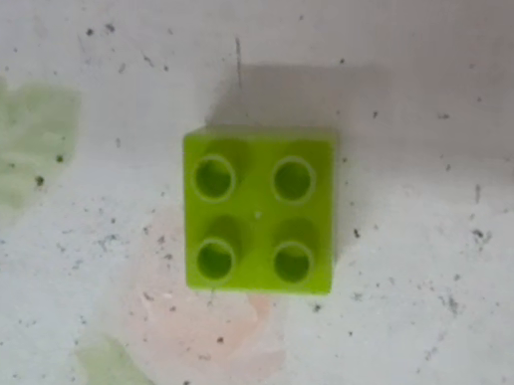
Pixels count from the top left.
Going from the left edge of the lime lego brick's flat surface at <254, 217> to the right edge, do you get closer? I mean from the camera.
yes
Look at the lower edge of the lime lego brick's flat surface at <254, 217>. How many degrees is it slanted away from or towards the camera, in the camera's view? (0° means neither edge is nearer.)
14 degrees away
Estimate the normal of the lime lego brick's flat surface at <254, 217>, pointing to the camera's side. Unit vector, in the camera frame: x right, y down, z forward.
(-0.19, 0.20, -0.96)
